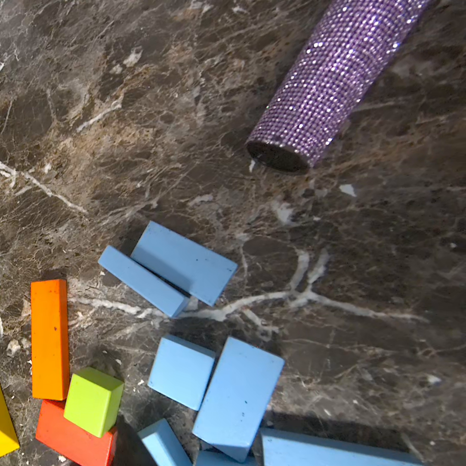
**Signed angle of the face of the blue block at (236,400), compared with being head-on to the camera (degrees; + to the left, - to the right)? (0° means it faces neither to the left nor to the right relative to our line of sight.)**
0

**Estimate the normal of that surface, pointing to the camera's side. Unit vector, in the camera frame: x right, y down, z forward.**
x=0.01, y=-0.22, z=-0.98

